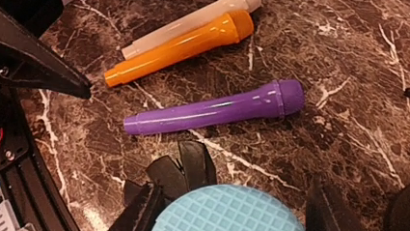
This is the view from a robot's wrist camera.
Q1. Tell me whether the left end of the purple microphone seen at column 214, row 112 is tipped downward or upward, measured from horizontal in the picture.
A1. Down

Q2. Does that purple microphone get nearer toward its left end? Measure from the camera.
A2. No

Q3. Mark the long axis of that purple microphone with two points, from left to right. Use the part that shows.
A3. column 124, row 127 and column 304, row 93

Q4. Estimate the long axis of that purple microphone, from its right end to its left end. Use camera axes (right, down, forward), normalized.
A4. (-0.96, 0.18, 0.19)

